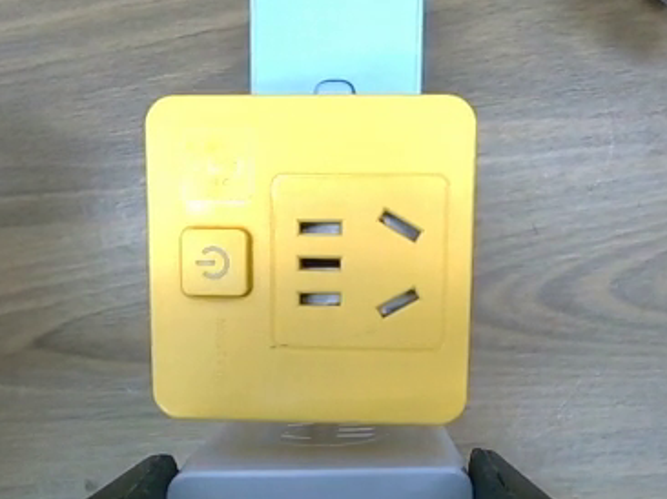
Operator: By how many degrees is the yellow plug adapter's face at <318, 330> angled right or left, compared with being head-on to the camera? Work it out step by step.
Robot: Normal (right, down, forward): [-0.08, 0.00, -1.00]
Result: Left by 6°
